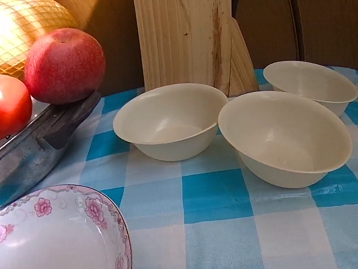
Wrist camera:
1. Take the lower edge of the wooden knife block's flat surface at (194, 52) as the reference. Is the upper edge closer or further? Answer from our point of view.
Closer
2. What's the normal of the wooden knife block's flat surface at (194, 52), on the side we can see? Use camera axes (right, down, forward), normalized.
x=0.04, y=0.55, z=-0.84
